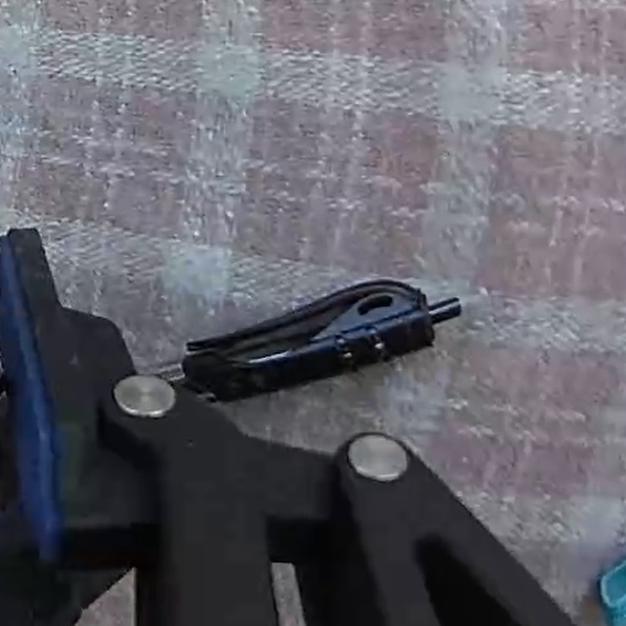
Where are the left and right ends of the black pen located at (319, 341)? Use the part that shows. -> (178, 379) and (458, 294)
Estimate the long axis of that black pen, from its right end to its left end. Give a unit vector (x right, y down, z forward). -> x=-0.96, y=0.26, z=0.10
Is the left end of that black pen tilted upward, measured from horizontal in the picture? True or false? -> false
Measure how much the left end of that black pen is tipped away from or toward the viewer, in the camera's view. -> away by 6 degrees
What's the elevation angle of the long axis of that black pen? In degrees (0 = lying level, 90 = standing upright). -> 6 degrees
